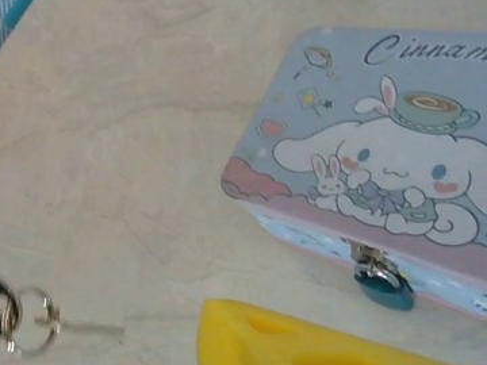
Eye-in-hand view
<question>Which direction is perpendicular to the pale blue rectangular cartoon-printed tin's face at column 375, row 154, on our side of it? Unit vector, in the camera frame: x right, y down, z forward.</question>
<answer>[-0.37, -0.44, -0.82]</answer>
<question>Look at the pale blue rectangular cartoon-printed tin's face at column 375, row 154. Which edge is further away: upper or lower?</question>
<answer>upper</answer>
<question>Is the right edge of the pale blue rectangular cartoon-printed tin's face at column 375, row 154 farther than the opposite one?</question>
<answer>no</answer>
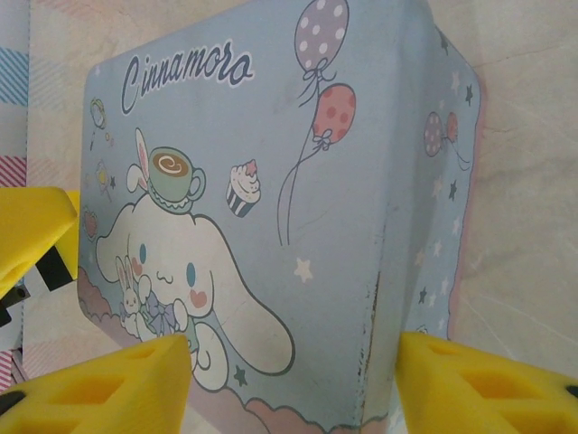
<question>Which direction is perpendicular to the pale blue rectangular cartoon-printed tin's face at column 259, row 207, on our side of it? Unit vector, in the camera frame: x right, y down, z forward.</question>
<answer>[-0.66, 0.02, -0.75]</answer>
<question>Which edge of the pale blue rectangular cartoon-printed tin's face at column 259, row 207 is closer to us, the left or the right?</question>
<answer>right</answer>
